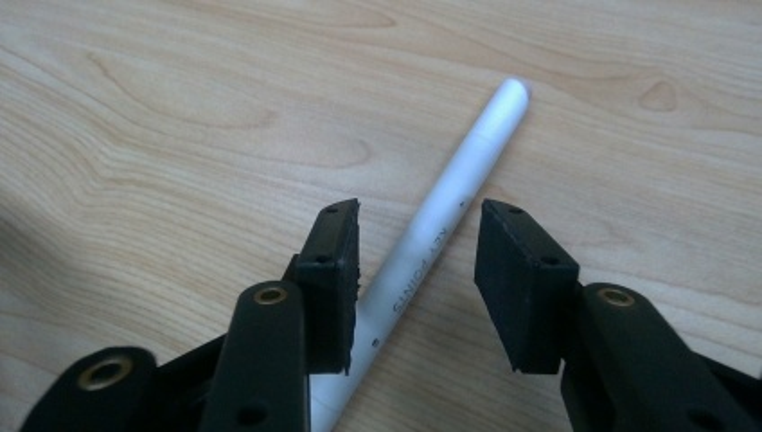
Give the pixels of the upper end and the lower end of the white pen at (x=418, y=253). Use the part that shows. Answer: (x=520, y=80) and (x=312, y=431)
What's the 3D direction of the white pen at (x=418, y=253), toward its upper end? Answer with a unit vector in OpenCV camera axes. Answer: (0.52, -0.80, 0.30)
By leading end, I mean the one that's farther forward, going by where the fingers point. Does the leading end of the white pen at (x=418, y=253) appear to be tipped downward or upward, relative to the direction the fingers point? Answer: up
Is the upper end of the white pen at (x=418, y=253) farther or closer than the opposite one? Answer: farther
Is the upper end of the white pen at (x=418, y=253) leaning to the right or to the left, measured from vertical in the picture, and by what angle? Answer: 31° right
